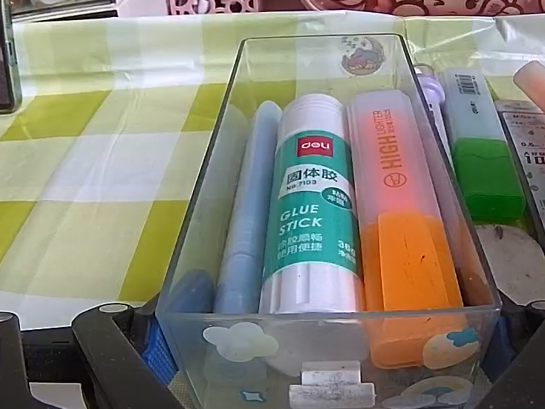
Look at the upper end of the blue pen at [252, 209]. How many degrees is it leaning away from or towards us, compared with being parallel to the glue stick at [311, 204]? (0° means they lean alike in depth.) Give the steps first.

Ends: upper [272, 101]; lower [235, 316]
Axis, lower to upper (right, down, forward): (0.08, -0.61, 0.79)
Other ends: upper [313, 94]; lower [310, 314]
Other axis, lower to upper: (0.07, -0.63, 0.78)
Result: away from us by 1°

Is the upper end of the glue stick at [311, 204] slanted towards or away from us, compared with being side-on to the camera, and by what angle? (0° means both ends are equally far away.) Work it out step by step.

Ends: upper [313, 94]; lower [310, 314]
Axis, lower to upper (right, down, forward): (0.07, -0.63, 0.78)
Result: away from us by 54°

